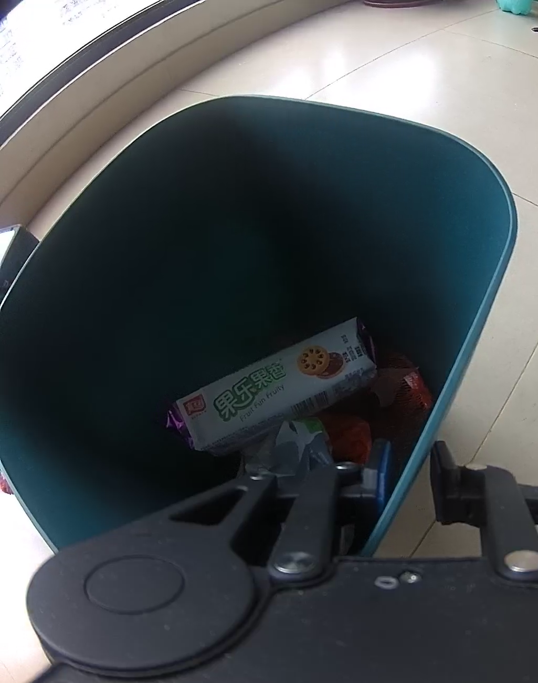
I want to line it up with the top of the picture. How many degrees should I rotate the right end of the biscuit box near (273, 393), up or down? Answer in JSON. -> {"turn": "down", "degrees": 26}
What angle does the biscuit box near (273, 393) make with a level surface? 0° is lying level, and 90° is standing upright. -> 7 degrees
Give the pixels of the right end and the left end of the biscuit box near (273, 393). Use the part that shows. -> (373, 346) and (176, 442)
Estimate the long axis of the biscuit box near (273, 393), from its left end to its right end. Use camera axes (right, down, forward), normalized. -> [0.91, -0.41, 0.02]
